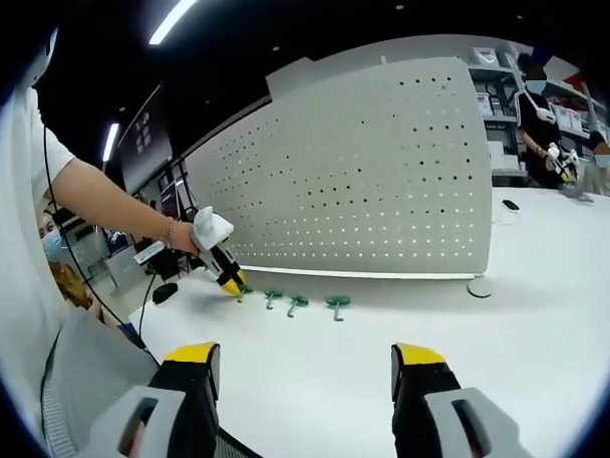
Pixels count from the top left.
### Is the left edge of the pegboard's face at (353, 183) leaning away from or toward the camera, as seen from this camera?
away

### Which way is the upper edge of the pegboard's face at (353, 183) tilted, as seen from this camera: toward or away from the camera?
toward

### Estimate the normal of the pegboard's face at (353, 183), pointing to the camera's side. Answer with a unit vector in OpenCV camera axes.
[-0.48, 0.37, -0.79]

